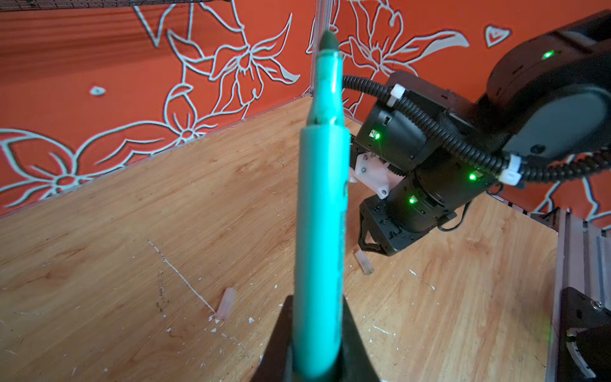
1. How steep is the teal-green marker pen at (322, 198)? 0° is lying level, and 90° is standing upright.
46 deg
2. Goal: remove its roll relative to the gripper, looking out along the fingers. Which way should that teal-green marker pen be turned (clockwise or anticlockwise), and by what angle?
Turn it 3 deg anticlockwise
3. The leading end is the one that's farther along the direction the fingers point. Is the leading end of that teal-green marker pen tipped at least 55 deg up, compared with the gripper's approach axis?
Yes
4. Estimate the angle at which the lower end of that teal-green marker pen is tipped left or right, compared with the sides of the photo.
3 deg left
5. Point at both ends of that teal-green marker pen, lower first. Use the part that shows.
(314, 381) and (330, 31)
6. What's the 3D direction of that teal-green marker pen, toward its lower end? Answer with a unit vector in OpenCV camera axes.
[-0.05, 1.00, 0.06]
